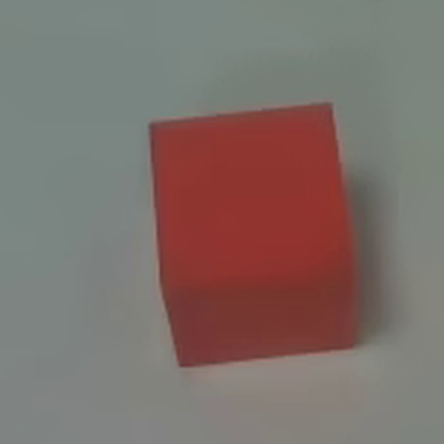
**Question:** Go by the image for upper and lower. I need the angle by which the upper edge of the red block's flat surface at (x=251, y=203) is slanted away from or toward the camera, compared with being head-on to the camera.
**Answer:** 27 degrees away

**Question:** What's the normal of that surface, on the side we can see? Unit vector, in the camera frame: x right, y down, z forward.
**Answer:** (-0.04, -0.45, -0.89)

